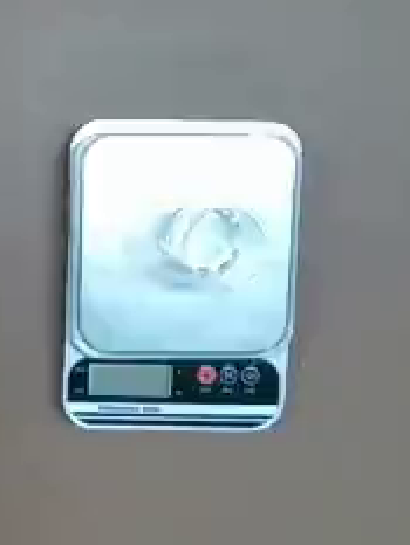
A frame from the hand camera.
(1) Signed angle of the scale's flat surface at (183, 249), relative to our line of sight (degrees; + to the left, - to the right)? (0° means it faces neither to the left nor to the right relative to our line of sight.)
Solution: -13
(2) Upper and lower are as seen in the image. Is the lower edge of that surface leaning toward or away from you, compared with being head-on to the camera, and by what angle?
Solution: 7° away
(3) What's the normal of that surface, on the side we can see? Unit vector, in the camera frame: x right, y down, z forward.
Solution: x=0.24, y=0.14, z=-0.96
